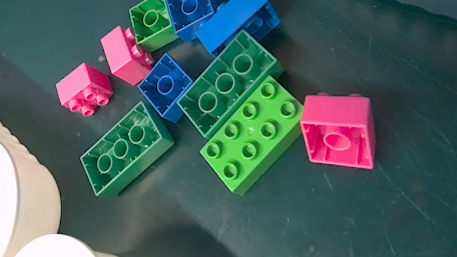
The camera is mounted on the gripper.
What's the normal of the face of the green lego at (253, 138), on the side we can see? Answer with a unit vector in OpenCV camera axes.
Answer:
[-0.33, -0.15, -0.93]
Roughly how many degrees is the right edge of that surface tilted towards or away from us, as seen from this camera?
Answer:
17° towards.
